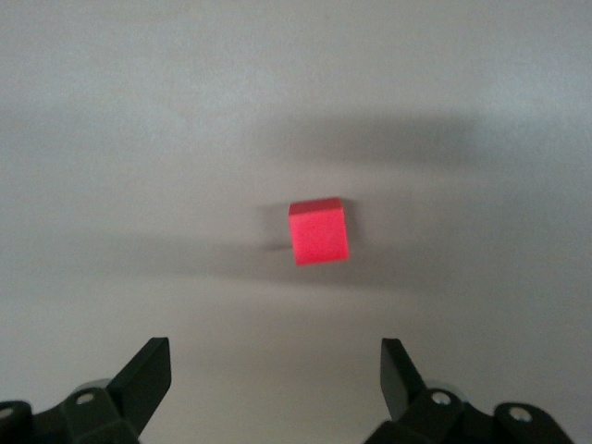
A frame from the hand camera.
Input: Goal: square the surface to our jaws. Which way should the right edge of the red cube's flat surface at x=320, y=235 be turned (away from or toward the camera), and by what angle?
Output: Turn it away from the camera by 4°.
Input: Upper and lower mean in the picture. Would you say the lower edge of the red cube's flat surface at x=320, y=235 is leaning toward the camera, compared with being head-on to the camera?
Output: No.
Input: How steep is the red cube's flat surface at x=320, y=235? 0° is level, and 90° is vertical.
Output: 2°.
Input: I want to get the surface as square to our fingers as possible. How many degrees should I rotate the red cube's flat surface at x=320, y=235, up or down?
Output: Turn it up by 10°.
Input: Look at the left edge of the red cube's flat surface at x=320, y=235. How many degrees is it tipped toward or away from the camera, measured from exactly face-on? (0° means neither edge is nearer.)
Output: Away from the camera by 1°.
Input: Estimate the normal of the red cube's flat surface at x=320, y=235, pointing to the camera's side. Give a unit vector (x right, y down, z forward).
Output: x=-0.08, y=0.25, z=-0.97
